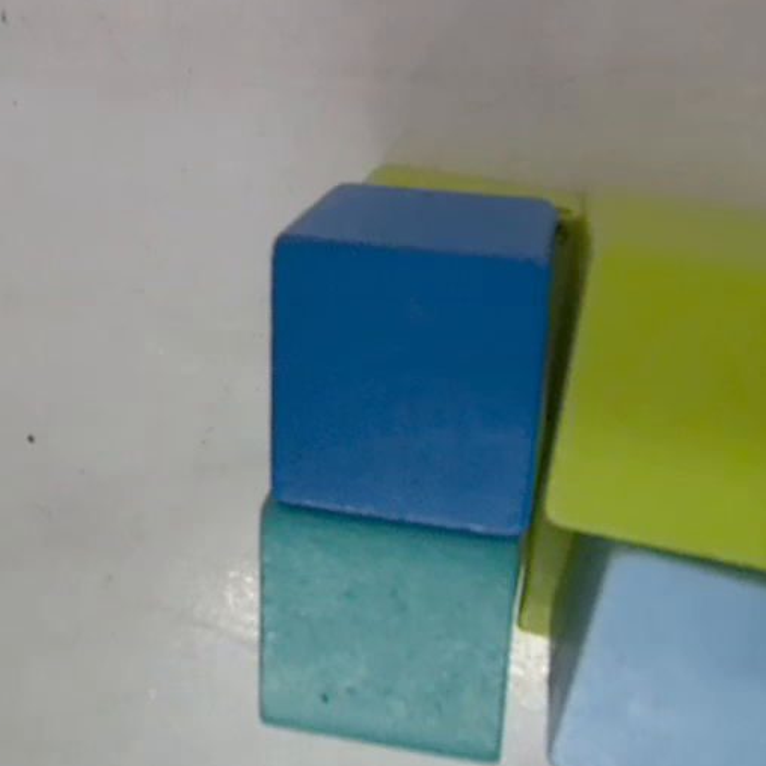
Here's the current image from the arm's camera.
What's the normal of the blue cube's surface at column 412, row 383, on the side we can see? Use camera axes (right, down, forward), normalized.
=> x=-0.19, y=0.33, z=-0.92
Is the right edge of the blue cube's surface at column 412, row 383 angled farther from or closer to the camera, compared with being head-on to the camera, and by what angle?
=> closer by 10 deg
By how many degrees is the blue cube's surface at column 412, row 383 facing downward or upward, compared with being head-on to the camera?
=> down by 20 deg
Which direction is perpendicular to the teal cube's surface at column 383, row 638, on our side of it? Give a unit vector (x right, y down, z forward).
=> x=-0.16, y=0.35, z=-0.92
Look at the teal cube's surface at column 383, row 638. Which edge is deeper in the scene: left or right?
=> left
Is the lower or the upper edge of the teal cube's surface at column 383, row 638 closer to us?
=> upper
